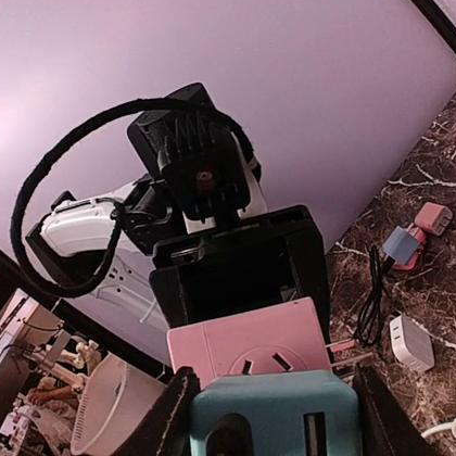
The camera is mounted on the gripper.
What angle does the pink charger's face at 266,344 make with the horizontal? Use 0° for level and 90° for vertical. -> 58°
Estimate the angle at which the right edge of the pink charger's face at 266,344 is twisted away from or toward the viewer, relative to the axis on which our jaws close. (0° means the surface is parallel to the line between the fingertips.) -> 1° away
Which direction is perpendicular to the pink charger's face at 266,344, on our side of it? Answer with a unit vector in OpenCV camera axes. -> [-0.12, -0.36, -0.93]
